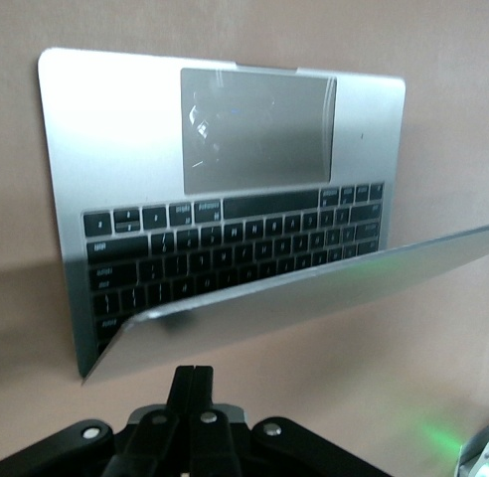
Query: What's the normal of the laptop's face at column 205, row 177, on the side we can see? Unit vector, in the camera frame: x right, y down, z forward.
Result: [0.52, 0.23, -0.82]
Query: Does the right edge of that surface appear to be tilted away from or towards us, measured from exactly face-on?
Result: away from us
